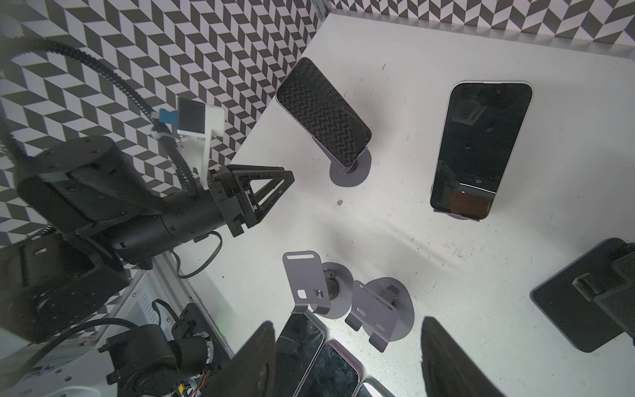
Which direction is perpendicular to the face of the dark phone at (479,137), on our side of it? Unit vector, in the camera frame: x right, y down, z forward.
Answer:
x=-0.47, y=0.47, z=-0.74
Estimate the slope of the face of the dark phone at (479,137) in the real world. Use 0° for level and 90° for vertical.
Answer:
49°
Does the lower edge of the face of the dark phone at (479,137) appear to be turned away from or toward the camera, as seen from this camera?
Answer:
Away
